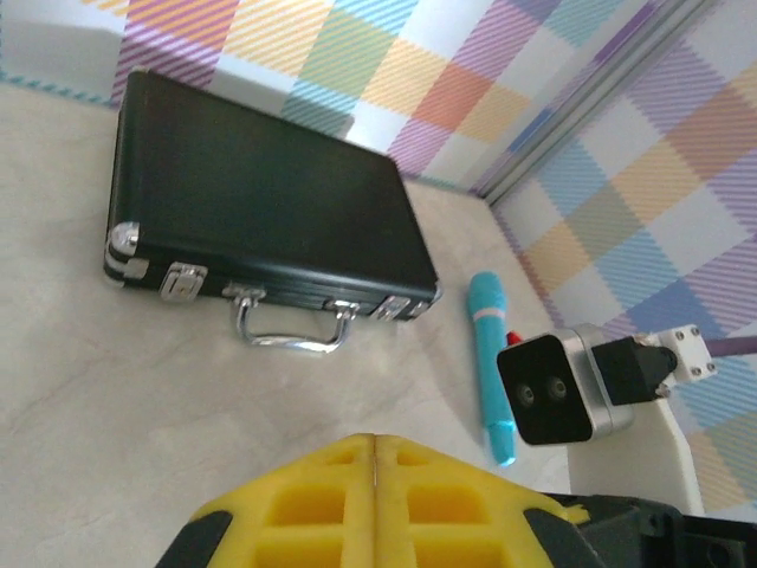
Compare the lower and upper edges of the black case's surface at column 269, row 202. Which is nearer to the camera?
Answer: the lower edge
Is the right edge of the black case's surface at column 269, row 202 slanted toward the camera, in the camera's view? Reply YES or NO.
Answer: NO
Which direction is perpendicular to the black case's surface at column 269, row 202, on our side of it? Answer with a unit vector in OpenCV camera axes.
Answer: x=0.55, y=-0.54, z=-0.64
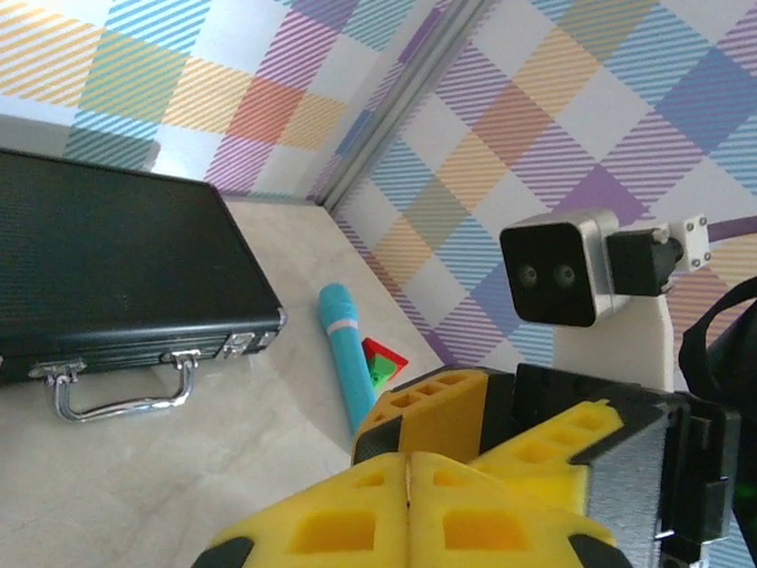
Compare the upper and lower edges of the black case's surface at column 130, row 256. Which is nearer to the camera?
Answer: the lower edge
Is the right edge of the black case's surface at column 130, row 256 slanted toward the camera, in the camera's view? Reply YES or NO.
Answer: NO
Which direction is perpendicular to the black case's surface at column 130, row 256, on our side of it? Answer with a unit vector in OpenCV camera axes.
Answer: x=0.58, y=-0.65, z=-0.49
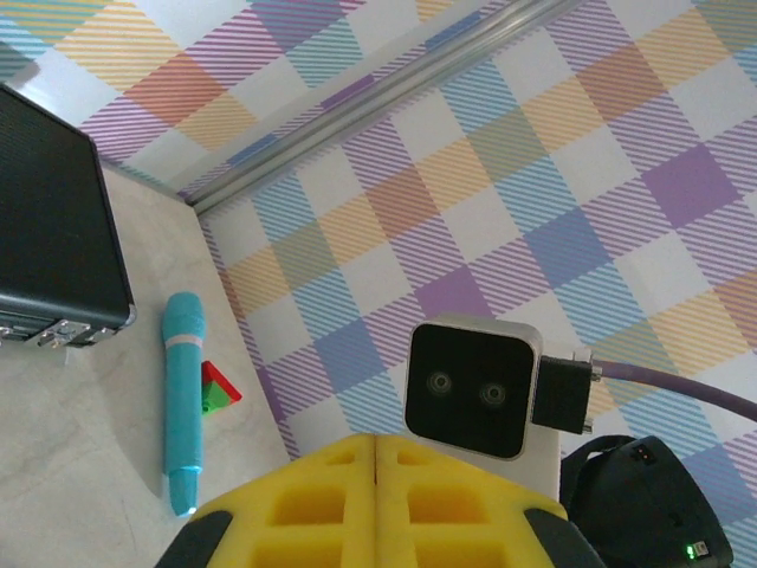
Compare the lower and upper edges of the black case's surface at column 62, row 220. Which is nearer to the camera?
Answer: the lower edge
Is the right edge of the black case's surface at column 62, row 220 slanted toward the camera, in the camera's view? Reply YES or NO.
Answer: NO
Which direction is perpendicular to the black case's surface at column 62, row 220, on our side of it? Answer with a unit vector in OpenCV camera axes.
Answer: x=0.88, y=-0.44, z=-0.16
